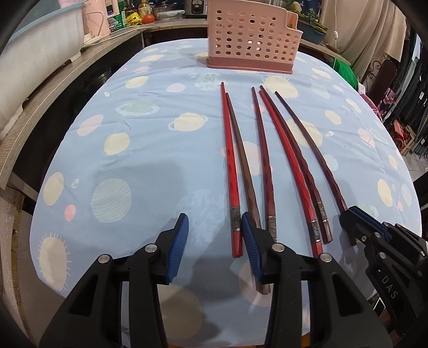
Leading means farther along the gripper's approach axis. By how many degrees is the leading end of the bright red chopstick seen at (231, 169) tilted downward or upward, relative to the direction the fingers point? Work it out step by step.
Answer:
Ends: upper (222, 82); lower (237, 257)
Axis, lower to upper (right, down, forward): (-0.02, -0.86, 0.51)
Fingers: (-0.01, -0.27, 0.96)
Result: Up by 44°
